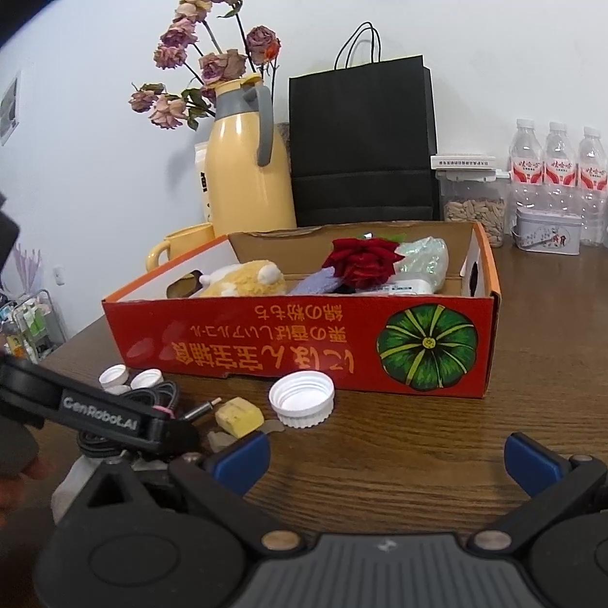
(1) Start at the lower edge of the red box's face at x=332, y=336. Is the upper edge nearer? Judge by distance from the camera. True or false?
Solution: True.
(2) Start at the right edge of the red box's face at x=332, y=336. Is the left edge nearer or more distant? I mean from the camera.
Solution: More distant.
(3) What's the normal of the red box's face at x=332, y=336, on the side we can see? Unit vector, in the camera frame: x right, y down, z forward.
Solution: (-0.37, 0.44, -0.82)
